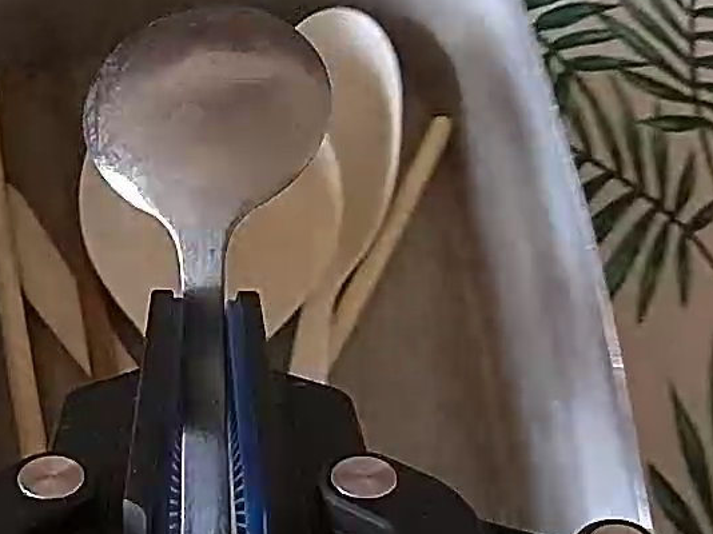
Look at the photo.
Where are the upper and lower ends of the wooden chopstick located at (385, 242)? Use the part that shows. (446, 116) and (320, 366)
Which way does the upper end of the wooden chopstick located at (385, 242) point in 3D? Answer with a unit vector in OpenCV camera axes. (0.43, -0.84, 0.33)
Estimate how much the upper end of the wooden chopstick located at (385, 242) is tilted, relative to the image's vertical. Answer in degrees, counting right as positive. 27
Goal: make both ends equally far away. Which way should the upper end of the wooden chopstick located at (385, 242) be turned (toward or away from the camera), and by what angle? turn it 23 degrees toward the camera
